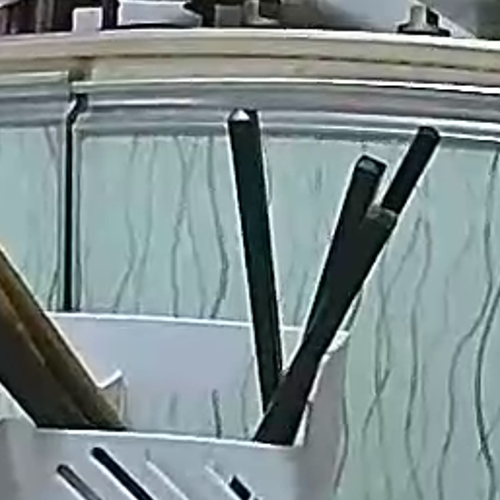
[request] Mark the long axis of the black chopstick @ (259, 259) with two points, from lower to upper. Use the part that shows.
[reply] (275, 410) and (242, 109)
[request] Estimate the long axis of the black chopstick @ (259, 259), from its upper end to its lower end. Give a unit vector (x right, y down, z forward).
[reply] (0.09, 0.84, 0.54)
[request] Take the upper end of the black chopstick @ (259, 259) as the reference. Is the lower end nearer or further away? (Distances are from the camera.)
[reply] Further away.
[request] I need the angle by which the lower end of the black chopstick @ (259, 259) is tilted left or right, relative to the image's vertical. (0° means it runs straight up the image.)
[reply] Right by 6 deg.
